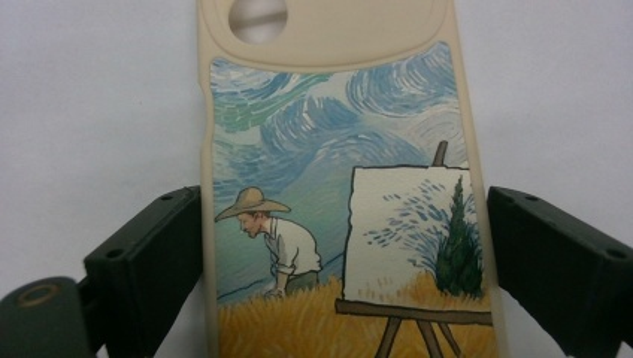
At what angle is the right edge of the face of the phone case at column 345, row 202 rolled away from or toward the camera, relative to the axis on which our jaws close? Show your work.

Normal (right, down, forward): [0.02, -0.19, -0.98]
Line between the fingertips: [1.00, 0.01, 0.00]
Result: away by 1 degree

